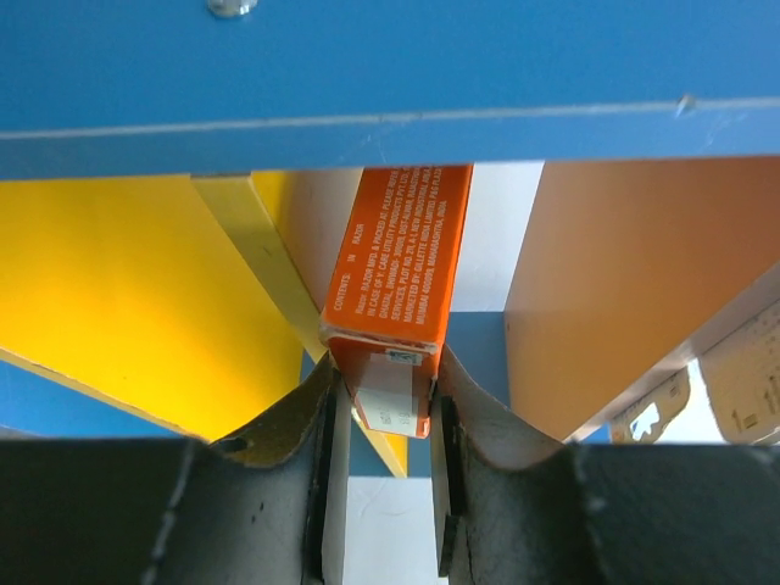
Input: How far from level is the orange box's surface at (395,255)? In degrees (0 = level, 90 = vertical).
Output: 90 deg
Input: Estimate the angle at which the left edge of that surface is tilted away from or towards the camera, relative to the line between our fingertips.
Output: 5 deg away from the camera
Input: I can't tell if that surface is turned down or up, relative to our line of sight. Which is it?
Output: Up
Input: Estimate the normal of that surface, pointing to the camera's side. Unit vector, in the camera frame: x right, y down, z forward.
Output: [-0.10, -0.39, -0.92]
